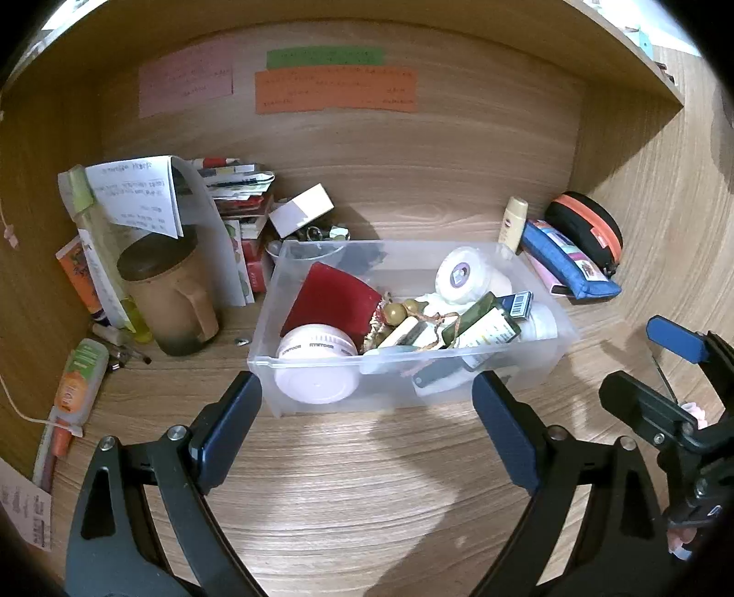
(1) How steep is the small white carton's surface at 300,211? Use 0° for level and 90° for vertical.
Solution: 73 degrees
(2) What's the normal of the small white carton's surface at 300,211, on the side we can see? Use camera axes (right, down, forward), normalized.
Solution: (0.11, 0.36, -0.93)
